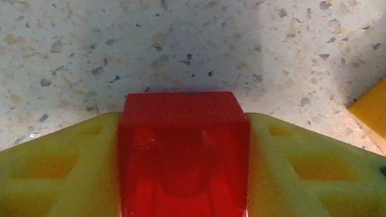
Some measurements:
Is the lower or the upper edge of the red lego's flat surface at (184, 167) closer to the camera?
upper
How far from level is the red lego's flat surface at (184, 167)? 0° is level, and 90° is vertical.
0 degrees
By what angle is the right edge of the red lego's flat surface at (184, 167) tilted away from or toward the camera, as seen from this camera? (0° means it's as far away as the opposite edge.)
away by 4 degrees
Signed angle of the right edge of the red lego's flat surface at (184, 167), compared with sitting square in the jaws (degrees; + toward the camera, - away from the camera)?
-4
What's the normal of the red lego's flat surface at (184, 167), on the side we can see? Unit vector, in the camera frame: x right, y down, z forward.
[0.09, 0.41, -0.91]
